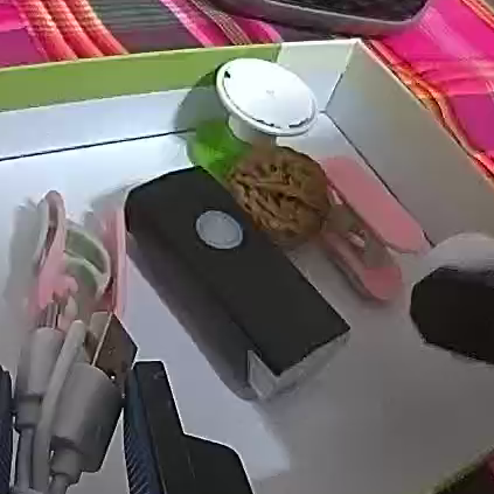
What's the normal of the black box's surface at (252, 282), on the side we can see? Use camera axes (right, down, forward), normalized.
[0.31, -0.61, -0.73]
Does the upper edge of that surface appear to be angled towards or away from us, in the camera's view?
away
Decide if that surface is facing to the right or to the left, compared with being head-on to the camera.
right
